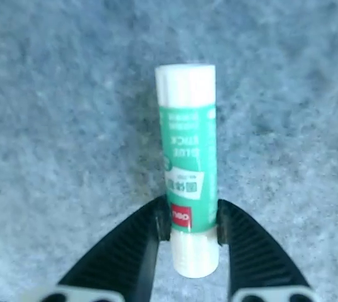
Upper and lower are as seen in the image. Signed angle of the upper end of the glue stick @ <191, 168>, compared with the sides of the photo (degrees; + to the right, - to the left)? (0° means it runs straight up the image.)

-4

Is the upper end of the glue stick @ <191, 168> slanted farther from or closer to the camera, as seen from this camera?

closer

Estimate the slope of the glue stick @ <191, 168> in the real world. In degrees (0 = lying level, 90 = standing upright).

3 degrees

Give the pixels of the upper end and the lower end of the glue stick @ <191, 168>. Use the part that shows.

<183, 63> and <199, 277>

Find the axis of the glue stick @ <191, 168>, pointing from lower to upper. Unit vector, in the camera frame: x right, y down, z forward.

(-0.10, -0.92, -0.39)

